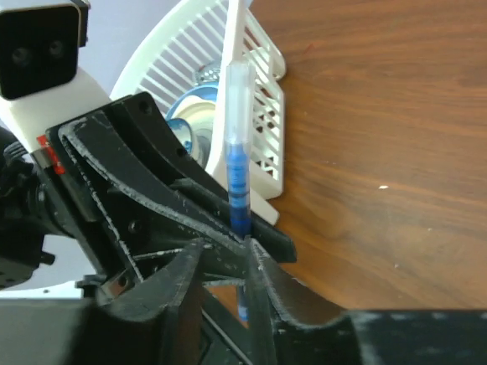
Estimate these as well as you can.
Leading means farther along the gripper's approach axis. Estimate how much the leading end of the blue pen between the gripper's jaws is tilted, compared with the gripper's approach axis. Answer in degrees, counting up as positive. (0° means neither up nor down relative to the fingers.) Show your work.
Ends: upper <238, 61>; lower <239, 238>
Axis, lower to upper (right, down, forward): [0.00, -0.88, -0.48]
Fingers: [-0.03, -0.72, 0.69]
Result: 72
